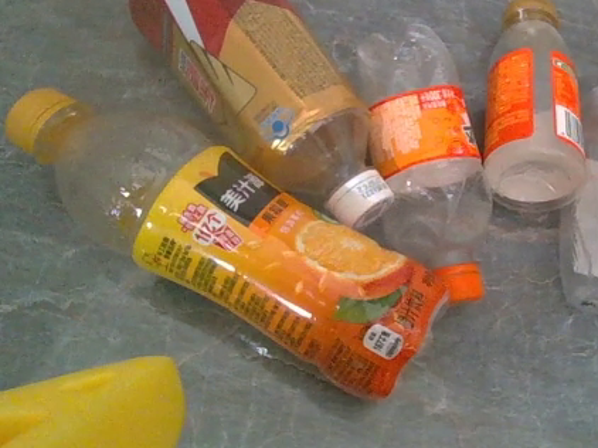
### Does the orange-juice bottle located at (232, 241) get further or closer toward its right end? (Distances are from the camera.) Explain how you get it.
Ends: right (414, 357); left (16, 102)
Axis, left to right (right, down, forward): x=0.82, y=0.54, z=-0.20
Result: Closer

